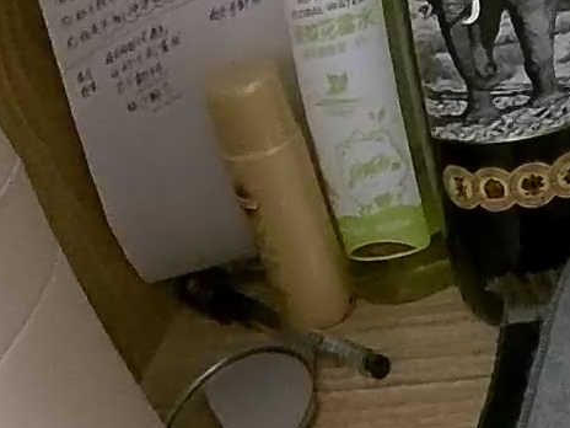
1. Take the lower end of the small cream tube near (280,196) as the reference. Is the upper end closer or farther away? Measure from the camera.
Closer.
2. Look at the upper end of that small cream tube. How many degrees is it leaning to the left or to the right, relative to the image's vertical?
17° left.
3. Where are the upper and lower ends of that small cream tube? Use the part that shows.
(245,59) and (326,331)
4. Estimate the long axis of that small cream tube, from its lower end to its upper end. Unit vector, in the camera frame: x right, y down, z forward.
x=-0.33, y=-0.85, z=-0.42
